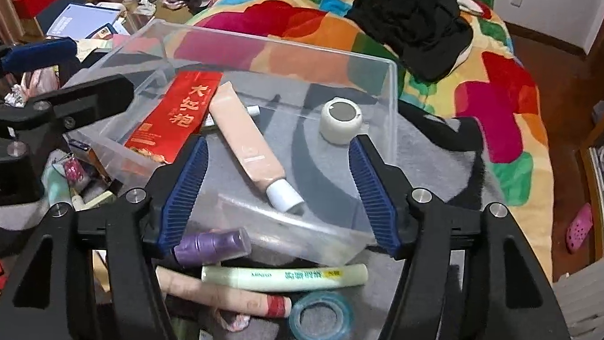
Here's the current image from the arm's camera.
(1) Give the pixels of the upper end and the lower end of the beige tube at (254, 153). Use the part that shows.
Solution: (214, 88) and (295, 216)
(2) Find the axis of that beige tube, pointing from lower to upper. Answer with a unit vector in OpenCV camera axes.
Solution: x=-0.54, y=-0.73, z=0.41
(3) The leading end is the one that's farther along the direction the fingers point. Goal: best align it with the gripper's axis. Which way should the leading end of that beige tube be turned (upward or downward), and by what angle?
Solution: Turn it down by 23°
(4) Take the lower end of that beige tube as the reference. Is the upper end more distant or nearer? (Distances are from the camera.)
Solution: More distant
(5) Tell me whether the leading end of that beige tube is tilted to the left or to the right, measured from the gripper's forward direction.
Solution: Left
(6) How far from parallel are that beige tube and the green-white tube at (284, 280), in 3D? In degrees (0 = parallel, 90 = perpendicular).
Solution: 62°
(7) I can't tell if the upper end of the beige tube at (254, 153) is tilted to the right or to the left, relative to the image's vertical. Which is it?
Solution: Left
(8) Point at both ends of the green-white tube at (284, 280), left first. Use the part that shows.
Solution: (201, 276) and (367, 273)
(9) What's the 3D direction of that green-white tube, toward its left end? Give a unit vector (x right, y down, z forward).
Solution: x=-0.98, y=-0.03, z=-0.20
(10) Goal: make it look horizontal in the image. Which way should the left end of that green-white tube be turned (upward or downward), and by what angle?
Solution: Turn it up by 1°
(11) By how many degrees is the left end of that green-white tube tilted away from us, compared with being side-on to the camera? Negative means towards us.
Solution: -9
